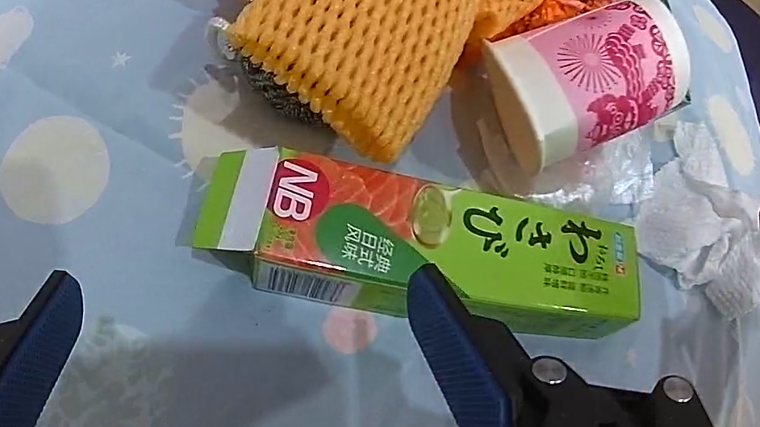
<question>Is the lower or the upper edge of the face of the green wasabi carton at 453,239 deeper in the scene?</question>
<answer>Upper</answer>
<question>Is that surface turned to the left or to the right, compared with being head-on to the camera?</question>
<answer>Right</answer>
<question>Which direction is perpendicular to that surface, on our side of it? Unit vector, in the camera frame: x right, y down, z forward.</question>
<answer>[0.24, -0.36, -0.90]</answer>
